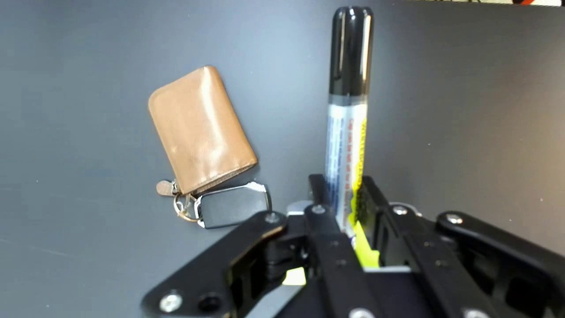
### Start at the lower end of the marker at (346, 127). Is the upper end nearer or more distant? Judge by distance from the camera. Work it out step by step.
Ends: upper (353, 6); lower (340, 240)
Axis, lower to upper (right, down, forward): [0.00, -0.95, -0.30]
Result: nearer

